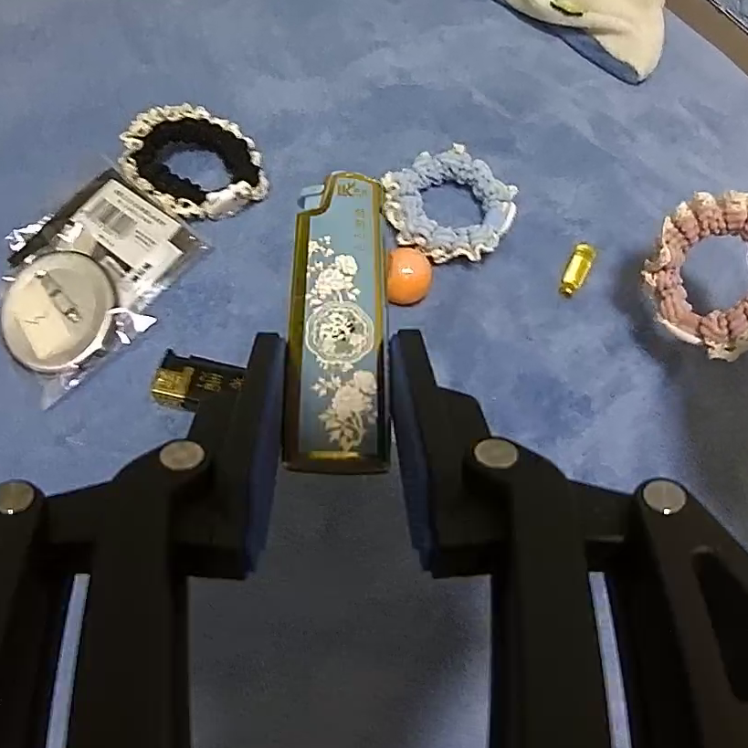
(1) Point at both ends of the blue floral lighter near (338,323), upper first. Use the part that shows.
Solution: (343,171) and (333,474)
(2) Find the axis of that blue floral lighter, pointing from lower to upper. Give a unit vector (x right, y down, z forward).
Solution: (0.00, -0.95, 0.32)
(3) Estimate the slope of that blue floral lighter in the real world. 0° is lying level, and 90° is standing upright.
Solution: 5 degrees.
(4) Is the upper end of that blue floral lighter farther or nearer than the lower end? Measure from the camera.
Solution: Farther.
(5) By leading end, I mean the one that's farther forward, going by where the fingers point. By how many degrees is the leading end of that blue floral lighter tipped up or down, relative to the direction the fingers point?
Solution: 39 degrees up.
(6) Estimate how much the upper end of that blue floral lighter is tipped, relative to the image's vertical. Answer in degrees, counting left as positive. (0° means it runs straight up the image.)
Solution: -2
